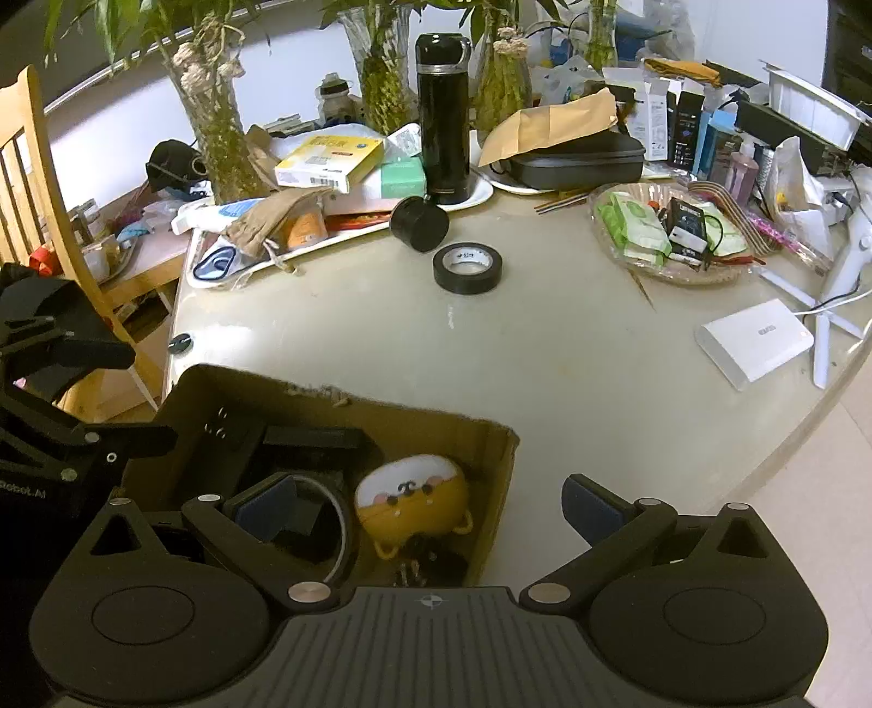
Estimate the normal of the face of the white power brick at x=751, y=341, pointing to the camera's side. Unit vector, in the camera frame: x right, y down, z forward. (-0.08, -0.66, -0.75)
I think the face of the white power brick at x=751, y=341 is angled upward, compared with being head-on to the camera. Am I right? Yes.
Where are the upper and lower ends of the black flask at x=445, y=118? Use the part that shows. x=439, y=32 and x=449, y=205
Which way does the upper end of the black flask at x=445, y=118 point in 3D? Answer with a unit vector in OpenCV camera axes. (-0.05, -0.68, -0.73)
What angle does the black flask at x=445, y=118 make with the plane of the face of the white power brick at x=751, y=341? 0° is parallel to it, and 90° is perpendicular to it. 88°.
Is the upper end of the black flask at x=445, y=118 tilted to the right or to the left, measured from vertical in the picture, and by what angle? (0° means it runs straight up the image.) 3° left.
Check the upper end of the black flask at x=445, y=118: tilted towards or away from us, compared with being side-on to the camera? Towards.
